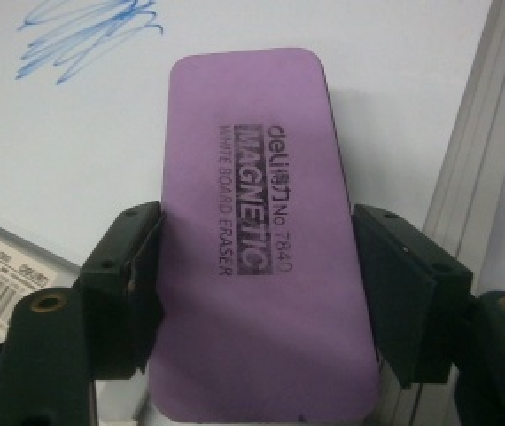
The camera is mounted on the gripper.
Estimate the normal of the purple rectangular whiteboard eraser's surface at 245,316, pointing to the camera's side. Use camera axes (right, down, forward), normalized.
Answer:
[-0.03, -0.30, -0.95]
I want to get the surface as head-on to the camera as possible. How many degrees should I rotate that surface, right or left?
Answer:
Turn it right by 3 degrees.
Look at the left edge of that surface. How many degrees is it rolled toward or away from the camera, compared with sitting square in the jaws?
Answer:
Away from the camera by 7 degrees.
